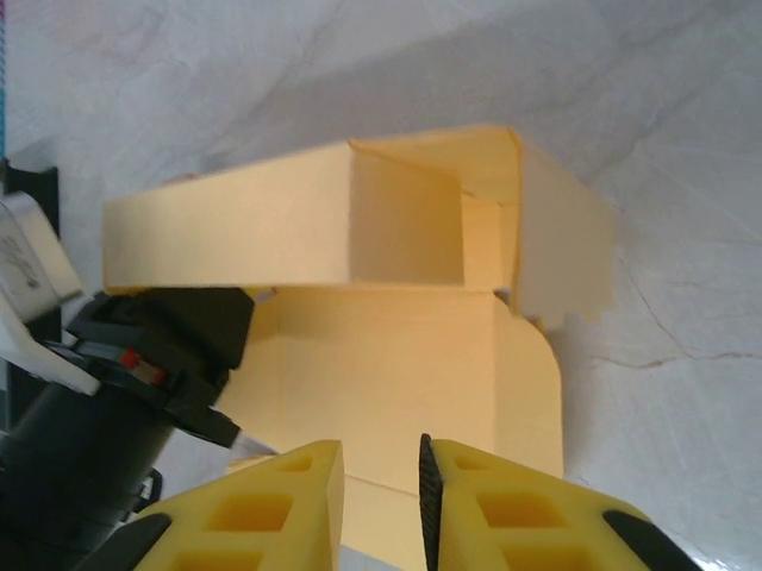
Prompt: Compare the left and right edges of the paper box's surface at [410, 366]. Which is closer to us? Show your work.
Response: Normal (right, down, forward): x=-0.56, y=0.00, z=-0.83
Result: Right

